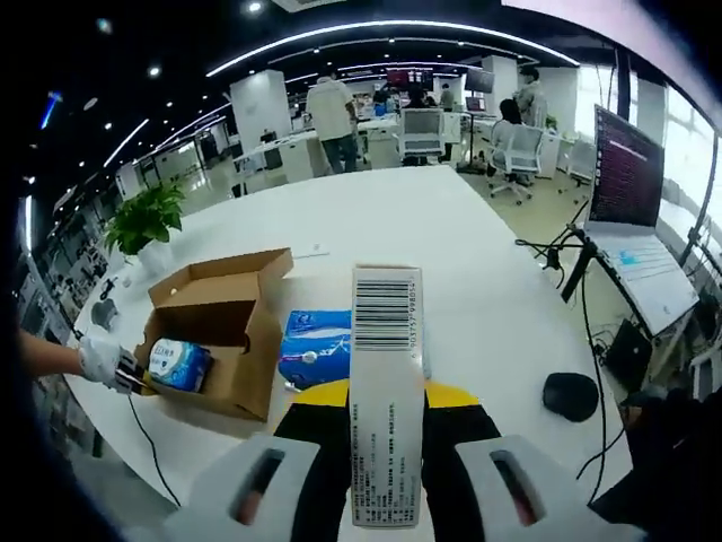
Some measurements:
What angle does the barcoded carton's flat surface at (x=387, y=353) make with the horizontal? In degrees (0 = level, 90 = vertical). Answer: 32°.
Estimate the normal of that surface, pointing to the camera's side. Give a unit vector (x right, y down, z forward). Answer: [-0.05, -0.31, -0.95]
